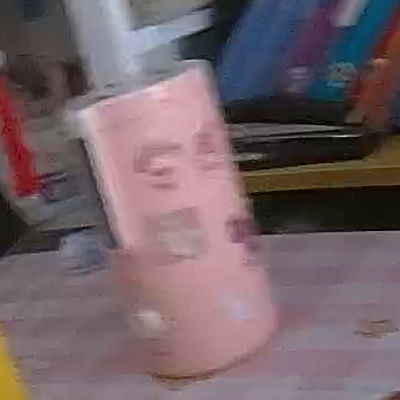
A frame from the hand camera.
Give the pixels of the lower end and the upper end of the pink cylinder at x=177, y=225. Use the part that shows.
x=221, y=369 and x=139, y=80

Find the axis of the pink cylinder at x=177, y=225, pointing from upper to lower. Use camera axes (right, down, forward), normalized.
[0.26, 0.93, 0.26]

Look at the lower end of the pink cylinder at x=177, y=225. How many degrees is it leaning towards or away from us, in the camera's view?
Away by 17°

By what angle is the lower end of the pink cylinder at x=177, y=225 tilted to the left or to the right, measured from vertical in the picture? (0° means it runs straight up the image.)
Right by 16°

